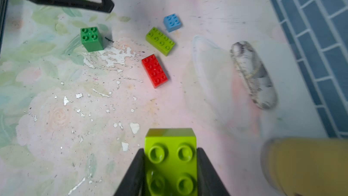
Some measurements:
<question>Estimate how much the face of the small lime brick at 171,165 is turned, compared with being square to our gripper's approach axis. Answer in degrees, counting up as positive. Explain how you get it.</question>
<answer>Normal (right, down, forward): [0.09, 0.10, -0.99]
Fingers: [-0.03, -0.59, 0.80]
Result: 31</answer>
